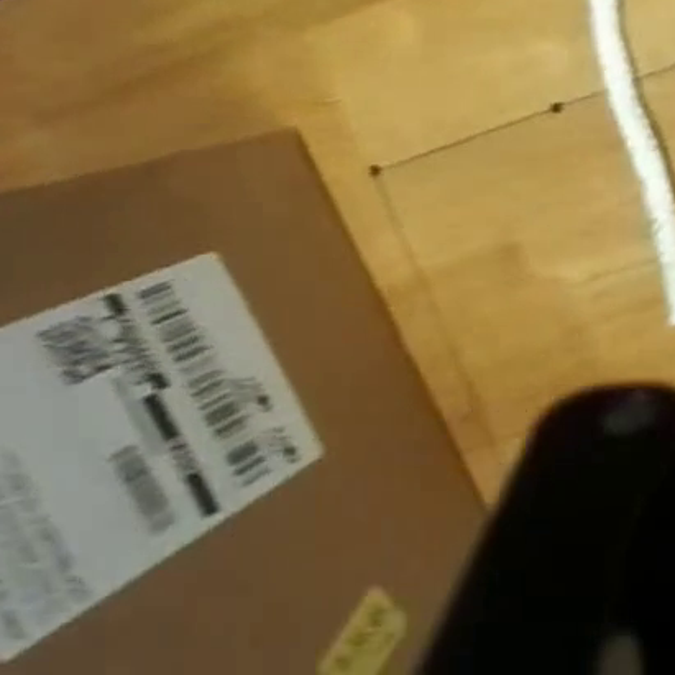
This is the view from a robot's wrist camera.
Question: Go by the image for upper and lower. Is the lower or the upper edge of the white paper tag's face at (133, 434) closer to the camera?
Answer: Lower

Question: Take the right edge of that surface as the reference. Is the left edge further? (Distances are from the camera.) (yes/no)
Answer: No

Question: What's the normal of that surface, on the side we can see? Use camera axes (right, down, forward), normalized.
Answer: [0.70, -0.33, -0.64]

